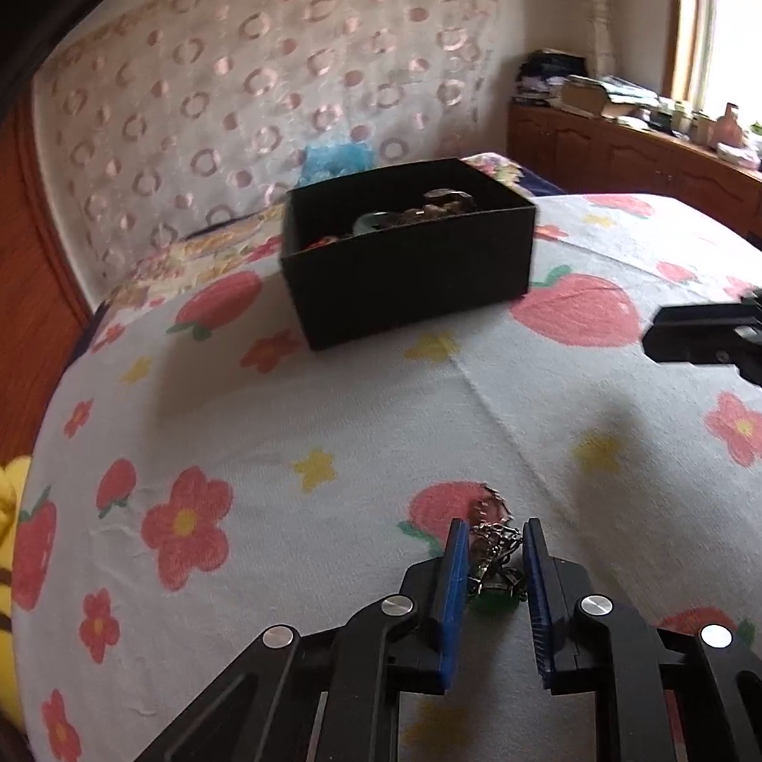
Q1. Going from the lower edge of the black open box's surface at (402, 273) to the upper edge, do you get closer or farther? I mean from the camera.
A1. closer

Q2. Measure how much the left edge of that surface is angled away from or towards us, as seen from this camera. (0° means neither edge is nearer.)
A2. 16 degrees towards us

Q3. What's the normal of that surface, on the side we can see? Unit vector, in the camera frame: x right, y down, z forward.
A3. (0.22, 0.66, -0.71)

